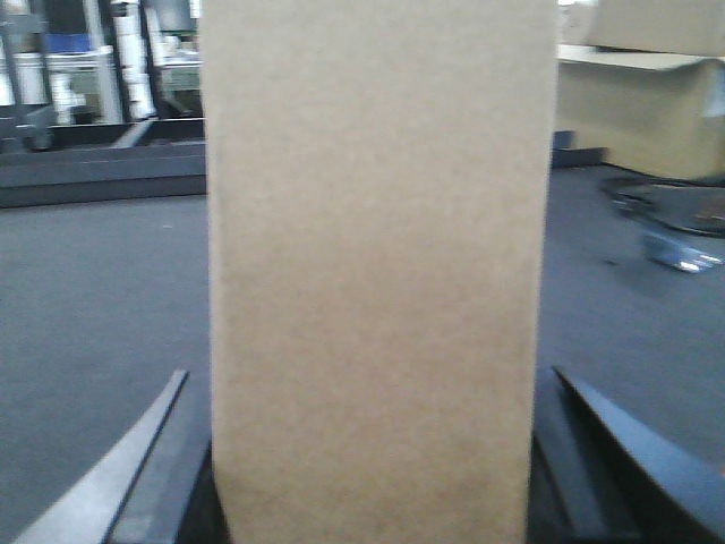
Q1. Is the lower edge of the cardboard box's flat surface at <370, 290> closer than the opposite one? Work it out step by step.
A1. Normal (right, down, forward): x=0.03, y=0.18, z=-0.98
Result: No.

